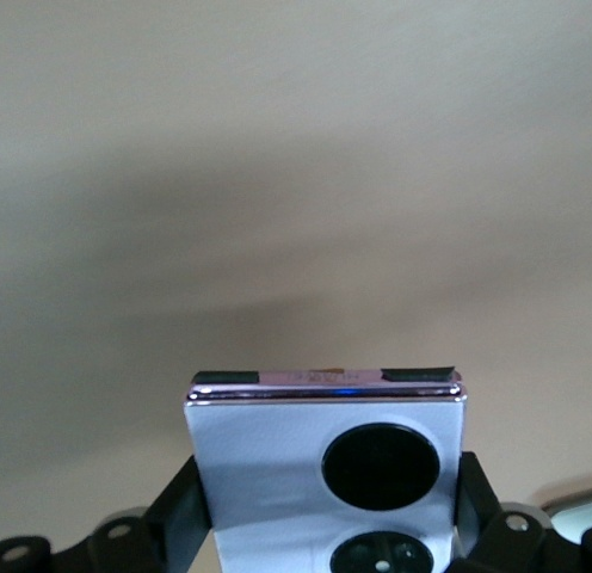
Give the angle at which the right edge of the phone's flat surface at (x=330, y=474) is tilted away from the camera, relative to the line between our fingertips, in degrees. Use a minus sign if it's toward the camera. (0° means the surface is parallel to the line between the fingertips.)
-2
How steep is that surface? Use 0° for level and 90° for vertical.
11 degrees
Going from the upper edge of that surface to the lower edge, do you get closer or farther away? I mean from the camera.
Farther away
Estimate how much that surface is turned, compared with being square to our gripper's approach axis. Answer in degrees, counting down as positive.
17
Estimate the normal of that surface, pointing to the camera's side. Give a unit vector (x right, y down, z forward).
(-0.16, 0.37, -0.92)
